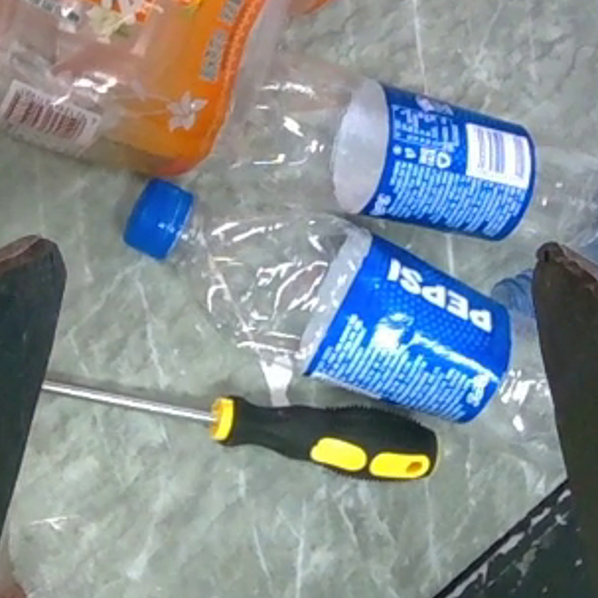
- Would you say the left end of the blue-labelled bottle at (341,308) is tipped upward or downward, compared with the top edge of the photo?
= up
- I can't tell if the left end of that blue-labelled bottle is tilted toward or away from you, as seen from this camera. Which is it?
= toward
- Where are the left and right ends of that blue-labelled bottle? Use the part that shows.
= (131,211) and (560,409)
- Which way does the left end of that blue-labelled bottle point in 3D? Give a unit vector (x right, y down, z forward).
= (-0.90, -0.42, -0.09)
